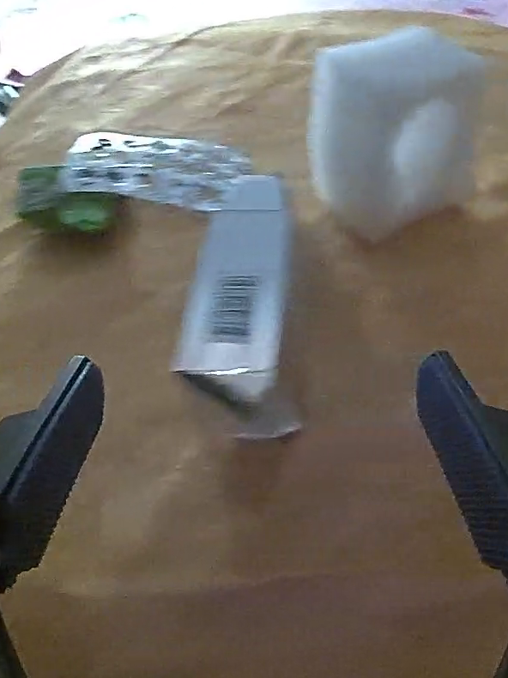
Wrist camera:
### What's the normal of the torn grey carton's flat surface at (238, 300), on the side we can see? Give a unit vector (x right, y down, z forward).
x=-0.08, y=-0.58, z=-0.81

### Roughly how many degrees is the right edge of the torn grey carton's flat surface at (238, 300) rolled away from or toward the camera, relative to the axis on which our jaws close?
toward the camera by 4°

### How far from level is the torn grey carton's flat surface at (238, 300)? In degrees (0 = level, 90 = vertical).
1°

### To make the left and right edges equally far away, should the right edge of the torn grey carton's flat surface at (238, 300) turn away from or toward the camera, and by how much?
turn it away from the camera by 8°

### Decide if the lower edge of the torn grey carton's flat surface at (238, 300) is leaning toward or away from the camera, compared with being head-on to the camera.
toward the camera

